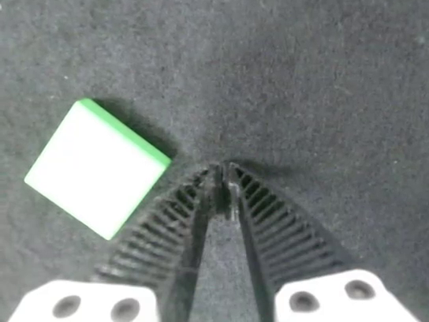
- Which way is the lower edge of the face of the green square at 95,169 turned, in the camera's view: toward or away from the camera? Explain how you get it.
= Normal (right, down, forward): [-0.15, 0.31, -0.94]
Result: Away from the camera.
